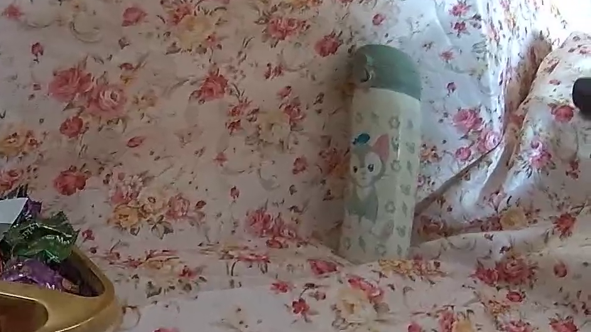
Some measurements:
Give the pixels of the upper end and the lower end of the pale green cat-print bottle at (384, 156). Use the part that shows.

(385, 45) and (372, 266)

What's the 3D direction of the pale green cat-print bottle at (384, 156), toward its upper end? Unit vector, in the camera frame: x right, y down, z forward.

(0.10, -0.99, 0.05)

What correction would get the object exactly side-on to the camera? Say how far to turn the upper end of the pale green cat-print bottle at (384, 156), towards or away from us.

turn it 6 degrees towards us

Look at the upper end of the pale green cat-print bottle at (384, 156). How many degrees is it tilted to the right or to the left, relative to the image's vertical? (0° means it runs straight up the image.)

3 degrees right

